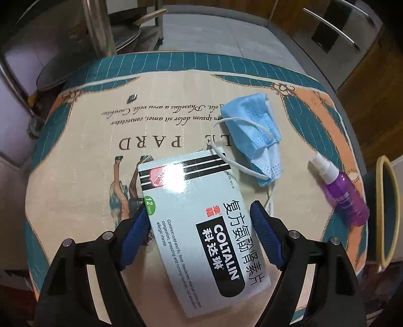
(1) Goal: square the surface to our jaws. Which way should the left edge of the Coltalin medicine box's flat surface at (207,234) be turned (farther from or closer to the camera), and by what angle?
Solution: Turn it 4° farther from the camera.
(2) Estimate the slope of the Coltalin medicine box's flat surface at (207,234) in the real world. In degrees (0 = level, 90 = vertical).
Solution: 2°.
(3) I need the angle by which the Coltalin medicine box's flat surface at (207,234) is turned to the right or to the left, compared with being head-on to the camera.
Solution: 7° right.
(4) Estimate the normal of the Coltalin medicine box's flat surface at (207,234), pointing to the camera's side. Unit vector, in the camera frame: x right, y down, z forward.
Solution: x=0.09, y=-0.37, z=-0.92
